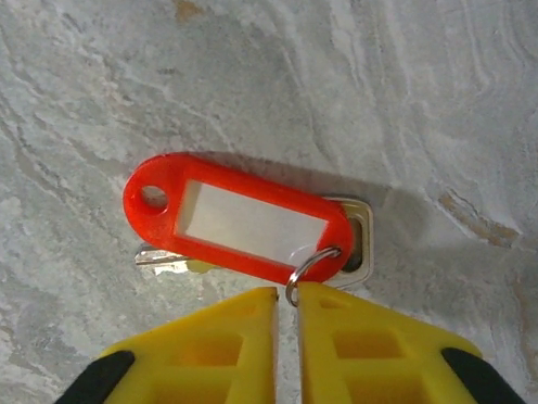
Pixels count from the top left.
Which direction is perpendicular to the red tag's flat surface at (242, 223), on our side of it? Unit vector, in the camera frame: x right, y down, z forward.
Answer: x=0.02, y=0.49, z=-0.87
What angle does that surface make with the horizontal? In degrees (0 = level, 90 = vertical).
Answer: 4 deg
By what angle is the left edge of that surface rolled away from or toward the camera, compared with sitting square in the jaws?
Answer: 3 deg toward
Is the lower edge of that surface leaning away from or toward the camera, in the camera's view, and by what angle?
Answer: 32 deg away
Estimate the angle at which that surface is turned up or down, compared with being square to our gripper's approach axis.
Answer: 4 deg up
